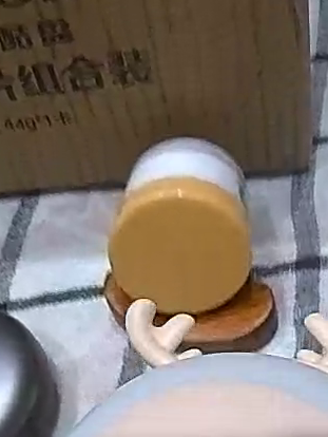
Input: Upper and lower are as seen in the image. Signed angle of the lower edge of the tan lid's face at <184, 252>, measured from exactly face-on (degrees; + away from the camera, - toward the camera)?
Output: 30
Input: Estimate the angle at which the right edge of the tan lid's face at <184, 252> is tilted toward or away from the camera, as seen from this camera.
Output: Toward the camera by 4 degrees
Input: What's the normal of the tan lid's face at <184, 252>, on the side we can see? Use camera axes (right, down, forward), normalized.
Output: (-0.09, 0.45, -0.89)
